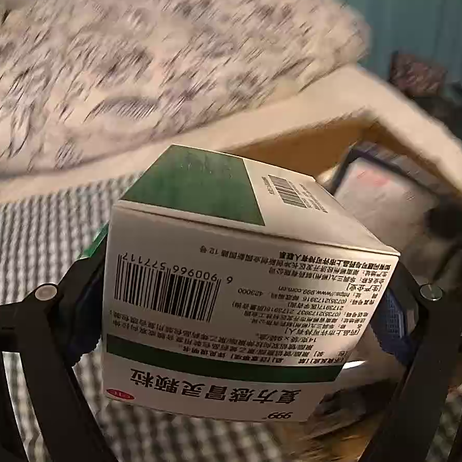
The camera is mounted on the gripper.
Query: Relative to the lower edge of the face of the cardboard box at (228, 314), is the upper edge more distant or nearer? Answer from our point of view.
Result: Nearer.
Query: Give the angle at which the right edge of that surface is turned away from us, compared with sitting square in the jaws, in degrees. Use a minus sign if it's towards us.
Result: 3
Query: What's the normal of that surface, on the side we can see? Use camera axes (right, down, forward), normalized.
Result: x=0.04, y=0.43, z=-0.90
